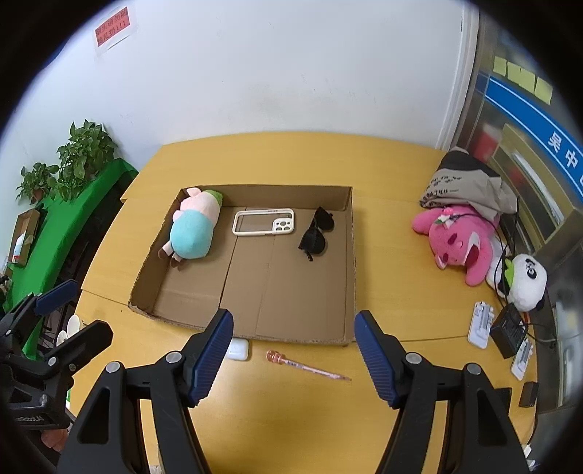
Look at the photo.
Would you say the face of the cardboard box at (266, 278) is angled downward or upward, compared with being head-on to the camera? up
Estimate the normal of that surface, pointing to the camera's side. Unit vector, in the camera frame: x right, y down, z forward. (-0.05, -0.60, -0.80)
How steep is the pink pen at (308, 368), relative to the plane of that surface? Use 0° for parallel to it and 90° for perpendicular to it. 1°
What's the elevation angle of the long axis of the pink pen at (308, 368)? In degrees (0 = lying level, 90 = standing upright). 0°
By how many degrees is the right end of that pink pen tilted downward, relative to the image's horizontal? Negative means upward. 17
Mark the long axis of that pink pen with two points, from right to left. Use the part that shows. (350, 380) and (266, 354)
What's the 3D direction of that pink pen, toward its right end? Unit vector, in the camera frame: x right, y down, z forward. (0.94, 0.23, -0.25)
